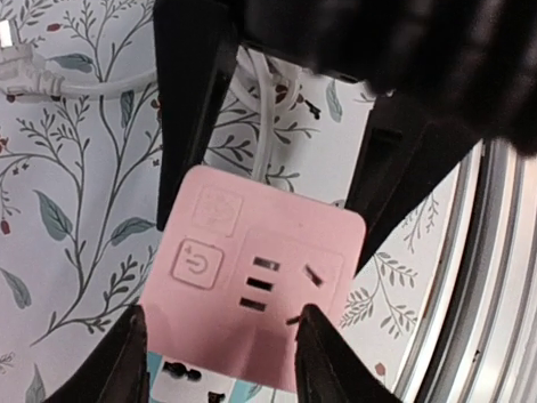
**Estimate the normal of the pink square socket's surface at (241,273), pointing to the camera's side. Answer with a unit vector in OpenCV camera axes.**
(0.14, -0.17, -0.98)

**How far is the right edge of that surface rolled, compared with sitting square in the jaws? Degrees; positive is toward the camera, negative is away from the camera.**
-2

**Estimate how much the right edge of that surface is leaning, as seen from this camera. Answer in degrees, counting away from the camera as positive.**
4

